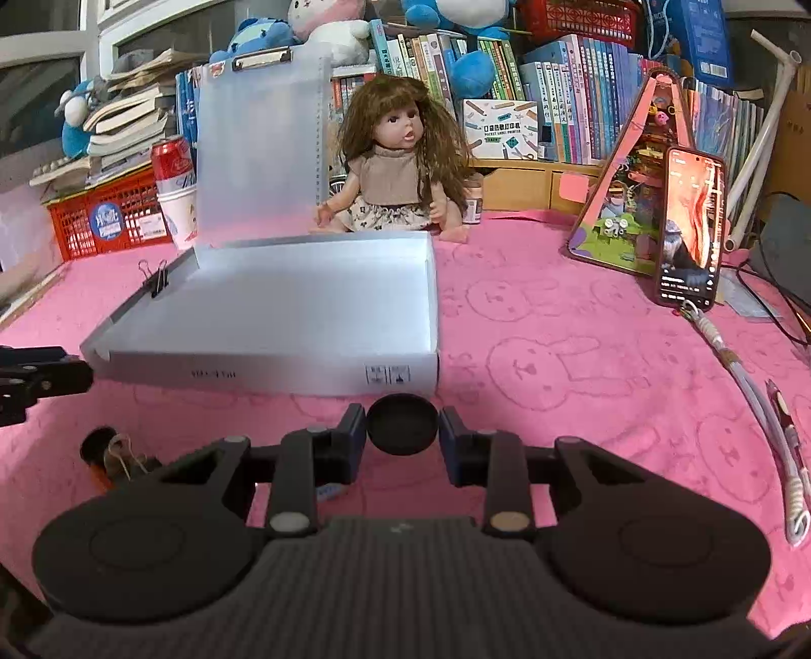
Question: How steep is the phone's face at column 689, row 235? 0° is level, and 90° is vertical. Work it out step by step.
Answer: Normal (right, down, forward): [-0.35, 0.28, -0.89]
Up: [-0.03, -0.83, -0.56]
Result: 74°

